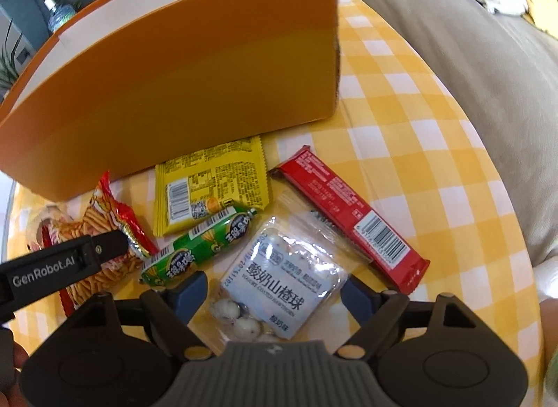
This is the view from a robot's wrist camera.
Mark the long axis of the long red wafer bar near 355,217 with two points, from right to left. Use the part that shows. 419,284 and 288,154
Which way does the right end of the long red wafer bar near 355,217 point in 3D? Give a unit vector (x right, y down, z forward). (0.65, 0.68, -0.35)
